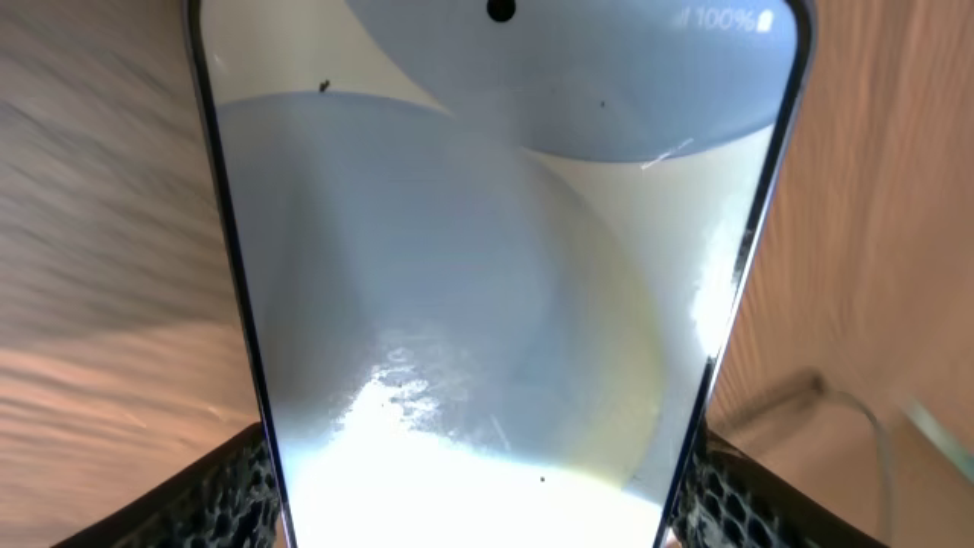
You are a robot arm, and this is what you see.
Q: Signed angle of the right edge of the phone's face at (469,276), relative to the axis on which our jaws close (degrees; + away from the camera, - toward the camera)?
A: 0
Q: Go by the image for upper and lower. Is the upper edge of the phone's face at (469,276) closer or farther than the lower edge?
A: closer
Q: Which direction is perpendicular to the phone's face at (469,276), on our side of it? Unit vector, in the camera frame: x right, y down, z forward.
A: [0.00, 0.42, -0.91]
